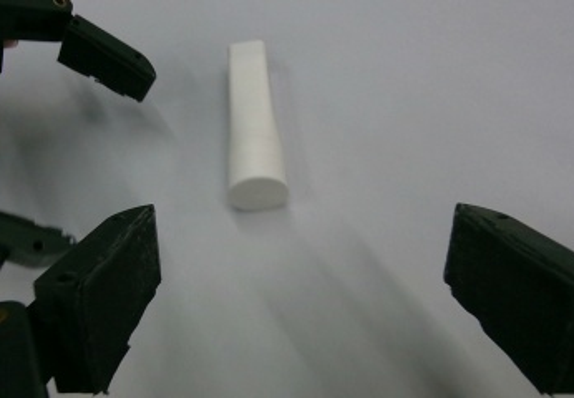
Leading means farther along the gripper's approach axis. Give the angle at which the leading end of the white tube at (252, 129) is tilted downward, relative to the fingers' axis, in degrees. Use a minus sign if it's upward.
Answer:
-41
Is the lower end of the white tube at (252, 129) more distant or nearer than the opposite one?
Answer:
nearer
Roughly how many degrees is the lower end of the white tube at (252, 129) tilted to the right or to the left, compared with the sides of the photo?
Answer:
6 deg to the right
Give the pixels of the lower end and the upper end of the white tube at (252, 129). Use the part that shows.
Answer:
(260, 209) and (244, 42)
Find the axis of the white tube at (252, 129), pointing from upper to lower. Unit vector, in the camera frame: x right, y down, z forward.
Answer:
x=0.12, y=0.84, z=-0.52
